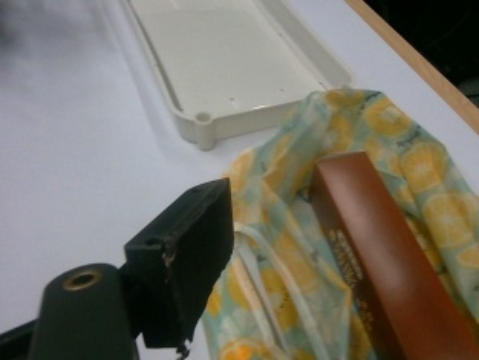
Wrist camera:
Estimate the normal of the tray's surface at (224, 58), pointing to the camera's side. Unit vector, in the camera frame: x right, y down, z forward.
(0.02, -0.60, -0.80)
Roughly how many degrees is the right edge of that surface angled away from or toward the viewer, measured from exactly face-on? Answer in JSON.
{"direction": "away", "degrees": 3}
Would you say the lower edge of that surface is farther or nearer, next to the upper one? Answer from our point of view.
nearer
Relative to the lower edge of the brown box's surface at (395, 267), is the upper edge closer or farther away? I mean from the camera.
farther away
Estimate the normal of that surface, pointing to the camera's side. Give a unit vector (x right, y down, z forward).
(-0.04, -0.59, -0.81)
